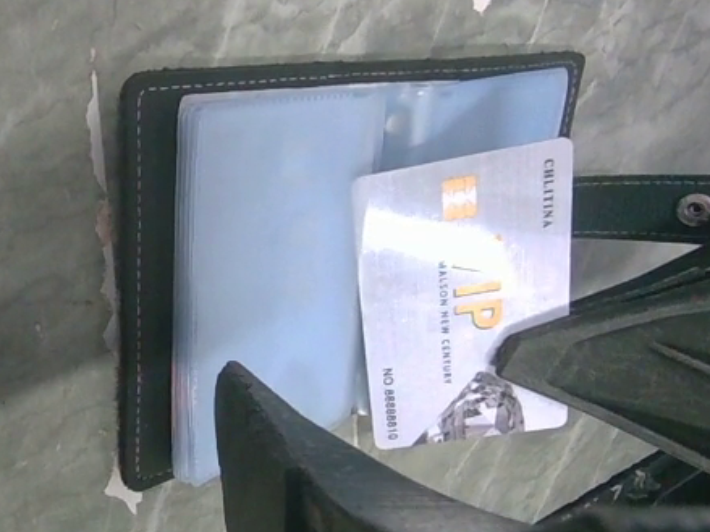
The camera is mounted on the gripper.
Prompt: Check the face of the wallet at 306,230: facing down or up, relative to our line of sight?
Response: Down

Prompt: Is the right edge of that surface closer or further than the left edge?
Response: Further

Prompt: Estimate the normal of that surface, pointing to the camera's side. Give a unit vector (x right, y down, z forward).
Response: [0.70, 0.30, -0.65]

